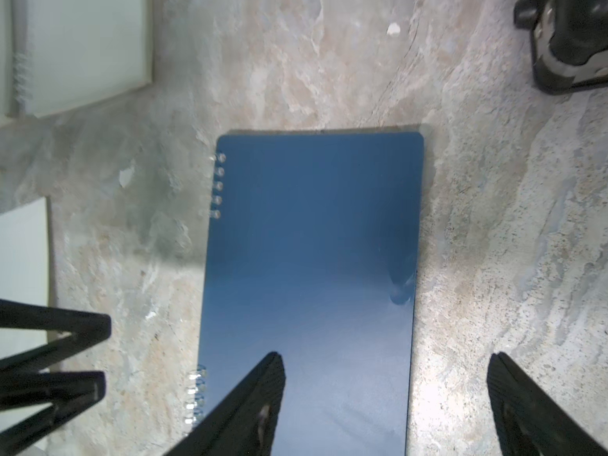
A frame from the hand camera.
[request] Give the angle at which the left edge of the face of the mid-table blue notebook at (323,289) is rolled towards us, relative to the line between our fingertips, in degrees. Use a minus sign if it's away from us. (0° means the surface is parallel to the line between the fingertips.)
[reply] -13
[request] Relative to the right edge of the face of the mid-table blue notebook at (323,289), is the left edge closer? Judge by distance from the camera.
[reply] No
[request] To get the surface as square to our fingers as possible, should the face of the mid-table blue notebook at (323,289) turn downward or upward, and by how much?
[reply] Turn it down by 29°
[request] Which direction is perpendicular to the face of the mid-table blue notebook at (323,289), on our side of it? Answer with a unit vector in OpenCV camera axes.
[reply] [-0.49, -0.01, -0.87]
